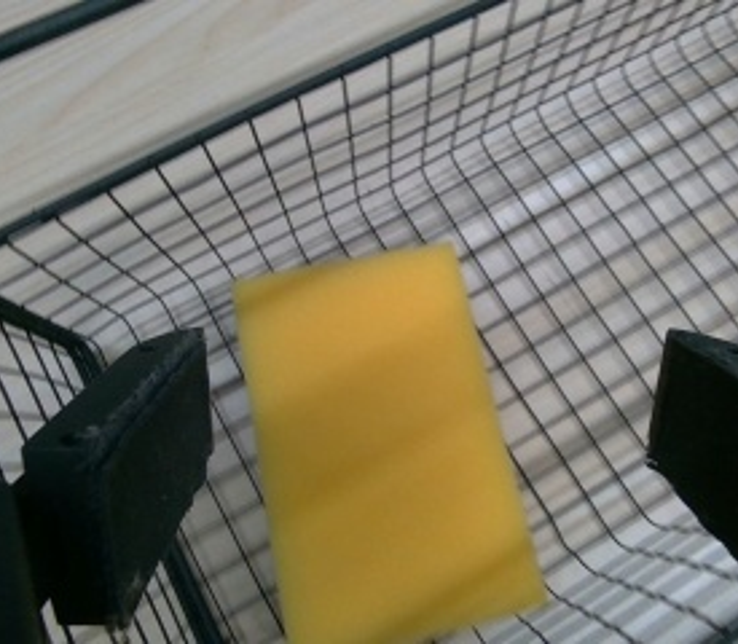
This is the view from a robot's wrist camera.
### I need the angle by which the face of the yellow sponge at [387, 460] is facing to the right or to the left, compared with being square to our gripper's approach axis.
right by 1 deg

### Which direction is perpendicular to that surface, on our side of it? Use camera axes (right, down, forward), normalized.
[-0.01, -0.27, -0.96]

